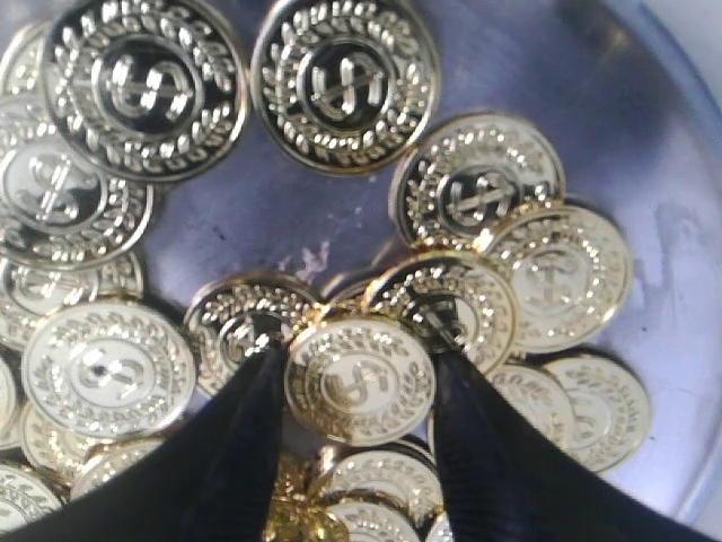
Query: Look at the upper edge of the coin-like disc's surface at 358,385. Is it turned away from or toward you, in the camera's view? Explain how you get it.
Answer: Normal (right, down, forward): (-0.01, 0.30, -0.95)
Result: Toward
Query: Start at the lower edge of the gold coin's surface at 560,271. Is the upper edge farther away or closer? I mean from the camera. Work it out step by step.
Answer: Normal (right, down, forward): (0.04, 0.39, -0.92)
Result: Closer
